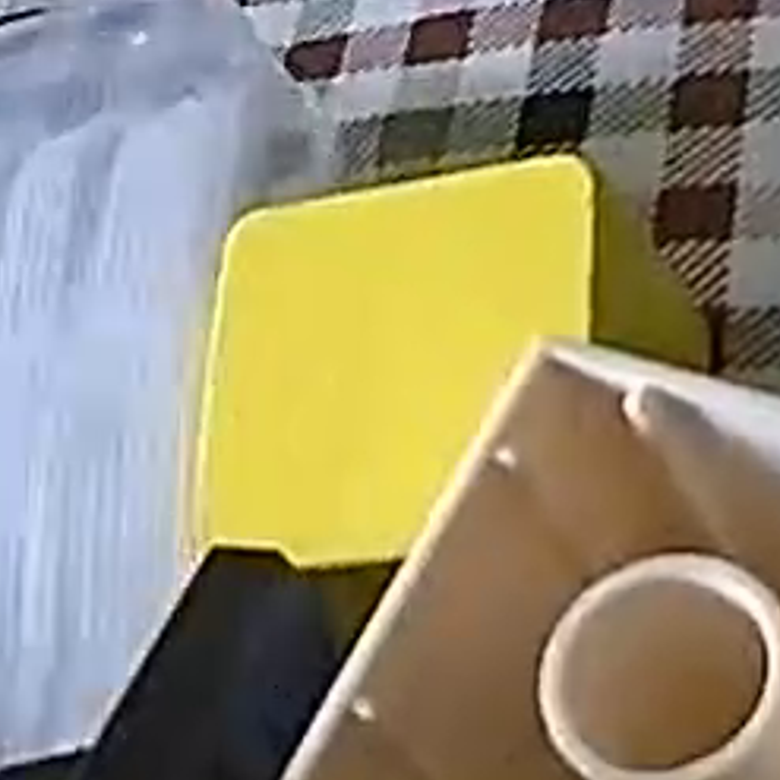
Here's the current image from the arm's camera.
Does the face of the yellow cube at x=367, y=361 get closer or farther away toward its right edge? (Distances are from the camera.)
Closer.
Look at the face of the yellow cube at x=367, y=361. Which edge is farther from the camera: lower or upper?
The upper edge.
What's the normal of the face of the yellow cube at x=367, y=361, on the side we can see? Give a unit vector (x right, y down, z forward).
x=-0.45, y=-0.42, z=-0.79
